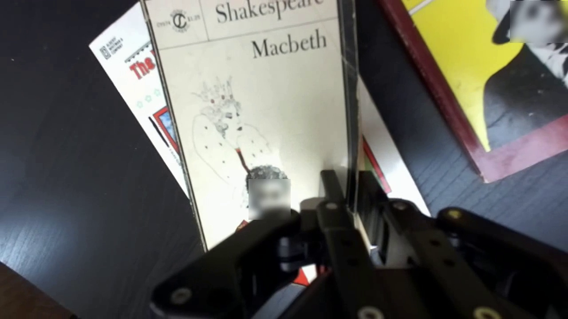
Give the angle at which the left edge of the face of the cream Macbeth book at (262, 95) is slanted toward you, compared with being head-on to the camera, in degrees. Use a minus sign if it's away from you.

-15

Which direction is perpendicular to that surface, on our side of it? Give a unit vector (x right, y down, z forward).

x=-0.20, y=0.30, z=-0.93

